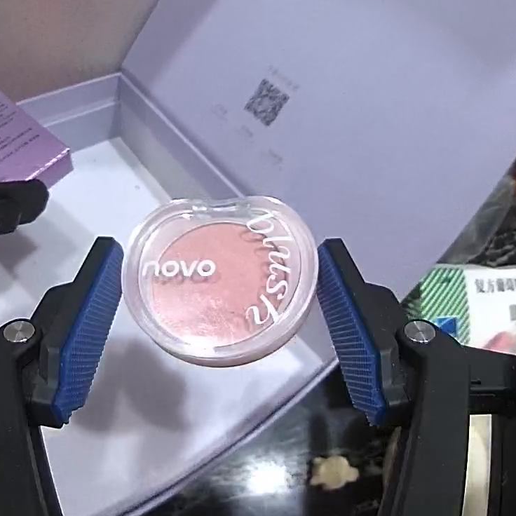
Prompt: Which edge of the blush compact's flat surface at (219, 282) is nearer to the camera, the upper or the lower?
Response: lower

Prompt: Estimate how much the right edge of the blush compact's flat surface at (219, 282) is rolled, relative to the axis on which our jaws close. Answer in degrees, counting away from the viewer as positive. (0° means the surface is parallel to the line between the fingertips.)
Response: -8

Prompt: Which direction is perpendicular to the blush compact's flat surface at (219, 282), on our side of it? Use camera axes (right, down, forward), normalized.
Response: [-0.06, -0.43, -0.90]

